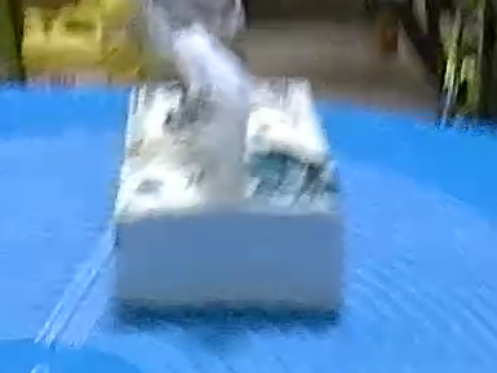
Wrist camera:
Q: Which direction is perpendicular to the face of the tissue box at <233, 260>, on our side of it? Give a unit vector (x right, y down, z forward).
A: (0.03, 0.41, -0.91)
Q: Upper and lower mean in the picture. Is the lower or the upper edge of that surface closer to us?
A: The upper edge
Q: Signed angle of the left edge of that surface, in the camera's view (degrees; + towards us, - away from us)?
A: 1
